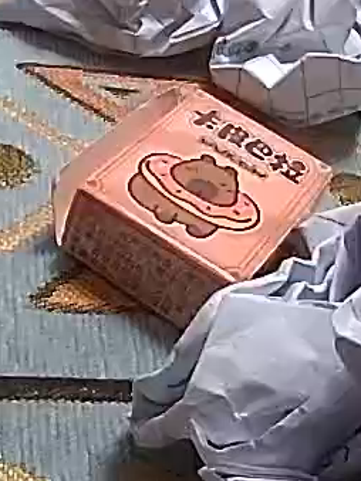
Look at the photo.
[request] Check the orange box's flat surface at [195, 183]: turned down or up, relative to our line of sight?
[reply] up
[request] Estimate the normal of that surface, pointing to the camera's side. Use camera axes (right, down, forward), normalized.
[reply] (0.28, -0.70, -0.66)
